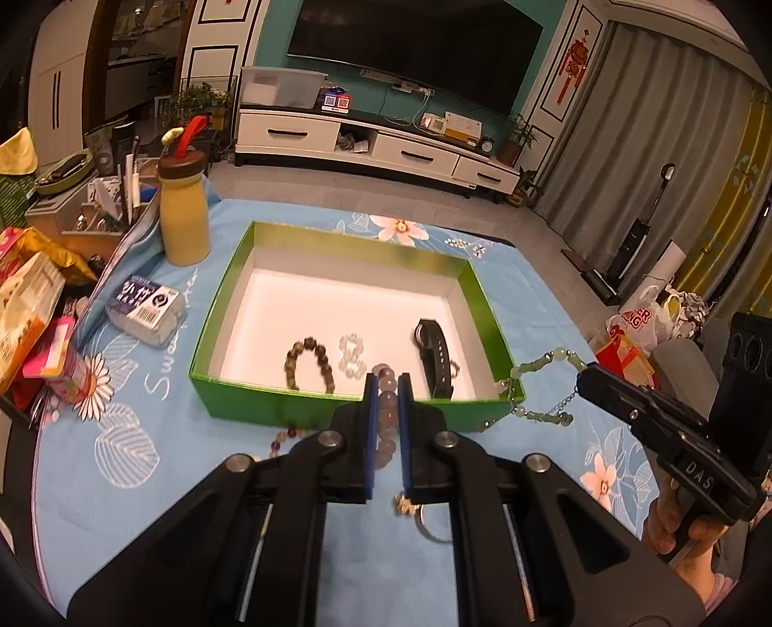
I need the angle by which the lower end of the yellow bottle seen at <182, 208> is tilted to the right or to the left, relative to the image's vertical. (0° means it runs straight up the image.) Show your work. Ends: lower <189, 265>; upper <180, 152>
Result: 4 degrees right.
